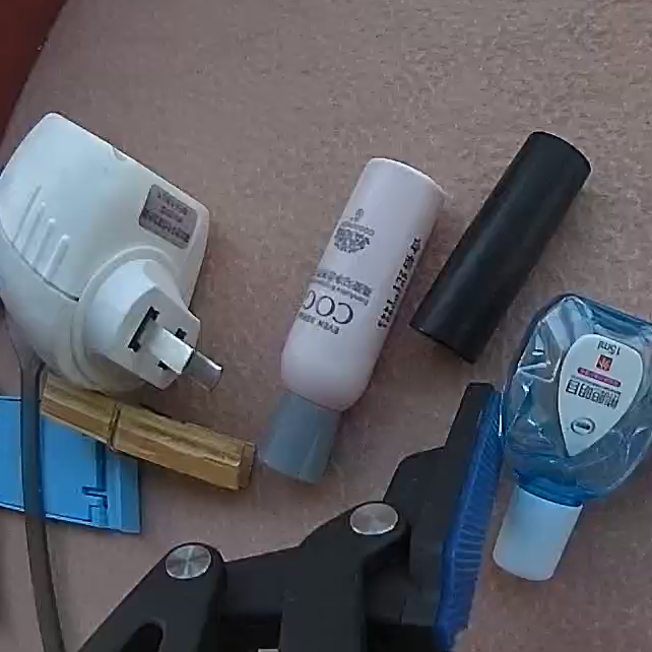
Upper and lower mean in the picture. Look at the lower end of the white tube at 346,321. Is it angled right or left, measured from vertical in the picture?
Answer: Left.
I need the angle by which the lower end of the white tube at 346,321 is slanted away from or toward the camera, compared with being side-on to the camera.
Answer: 0°.
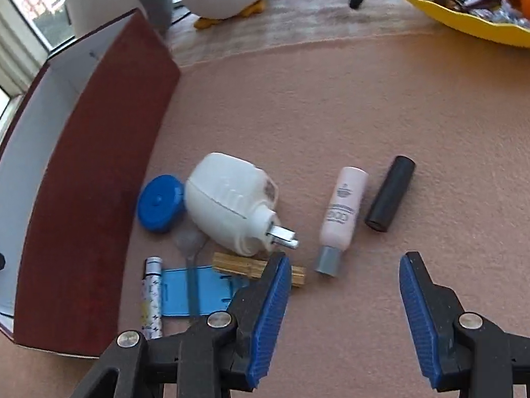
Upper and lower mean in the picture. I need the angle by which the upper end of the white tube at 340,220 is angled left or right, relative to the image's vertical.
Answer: Right by 15°.
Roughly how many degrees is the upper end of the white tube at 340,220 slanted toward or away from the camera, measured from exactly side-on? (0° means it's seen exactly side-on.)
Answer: Away from the camera by 12°.
